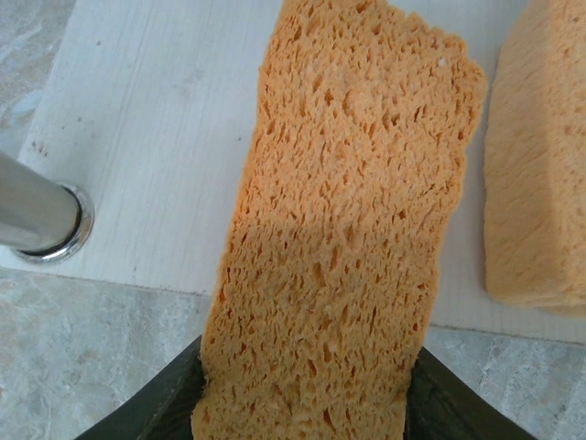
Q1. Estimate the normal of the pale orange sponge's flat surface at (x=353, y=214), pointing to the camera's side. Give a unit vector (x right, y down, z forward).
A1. x=-0.05, y=-0.01, z=-1.00

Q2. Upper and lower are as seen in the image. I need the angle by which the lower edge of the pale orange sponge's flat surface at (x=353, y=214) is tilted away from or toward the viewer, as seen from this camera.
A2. 1° toward.

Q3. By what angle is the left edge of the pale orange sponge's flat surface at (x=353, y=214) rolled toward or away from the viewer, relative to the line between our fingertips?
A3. 1° away.

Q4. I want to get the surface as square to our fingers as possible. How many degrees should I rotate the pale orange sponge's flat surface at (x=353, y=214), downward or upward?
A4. Turn it 26° down.

